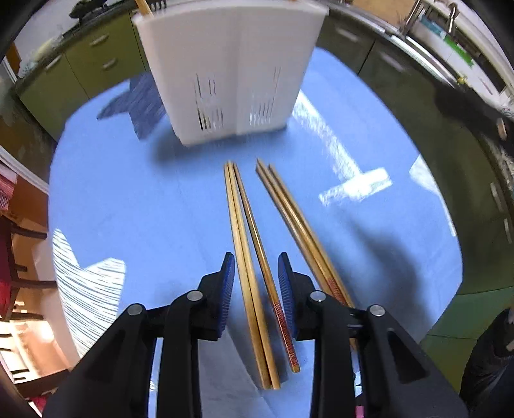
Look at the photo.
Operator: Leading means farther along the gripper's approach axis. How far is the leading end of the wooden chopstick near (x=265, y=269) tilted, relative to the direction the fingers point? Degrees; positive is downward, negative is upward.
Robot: -57
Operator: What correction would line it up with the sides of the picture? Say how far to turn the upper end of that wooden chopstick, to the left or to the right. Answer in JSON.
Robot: {"turn": "right", "degrees": 17}
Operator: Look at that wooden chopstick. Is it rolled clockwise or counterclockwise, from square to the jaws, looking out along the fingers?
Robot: CCW
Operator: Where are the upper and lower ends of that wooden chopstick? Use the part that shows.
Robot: (x=234, y=163) and (x=297, y=372)
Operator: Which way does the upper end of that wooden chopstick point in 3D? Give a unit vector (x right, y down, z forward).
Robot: (-0.28, -0.91, 0.29)
